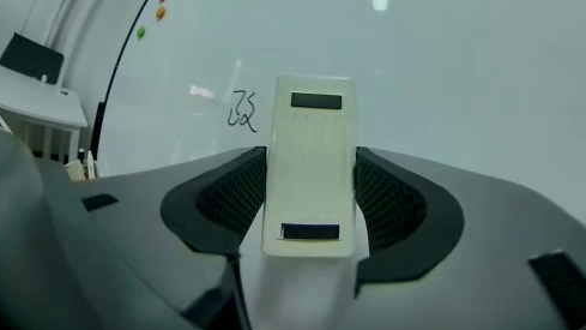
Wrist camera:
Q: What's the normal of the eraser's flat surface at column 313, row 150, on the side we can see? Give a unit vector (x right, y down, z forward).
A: (-0.07, 0.20, -0.98)
